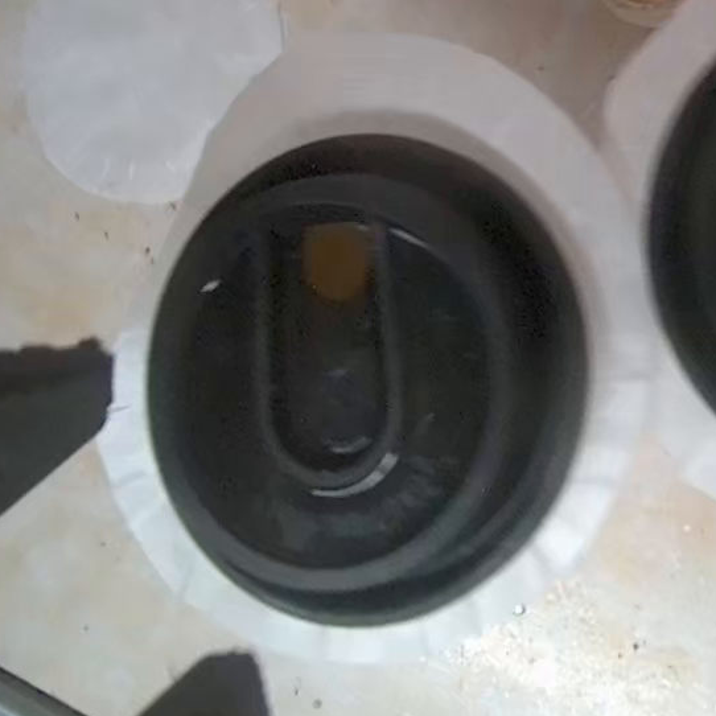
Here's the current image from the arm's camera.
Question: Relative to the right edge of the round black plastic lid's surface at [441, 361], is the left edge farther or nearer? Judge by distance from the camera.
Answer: Farther

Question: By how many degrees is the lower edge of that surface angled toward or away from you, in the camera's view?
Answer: 4° away

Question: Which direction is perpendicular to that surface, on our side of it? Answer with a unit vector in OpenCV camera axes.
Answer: x=-0.41, y=0.06, z=-0.91

